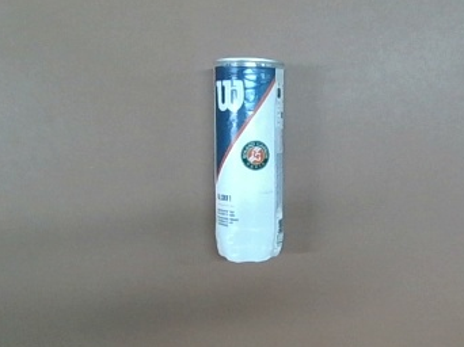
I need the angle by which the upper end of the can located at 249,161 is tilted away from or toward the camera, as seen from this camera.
6° toward the camera
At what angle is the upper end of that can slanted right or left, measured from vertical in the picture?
2° right
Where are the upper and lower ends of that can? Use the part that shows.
252,57 and 246,260
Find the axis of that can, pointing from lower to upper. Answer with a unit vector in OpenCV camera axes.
x=0.03, y=-0.99, z=-0.12
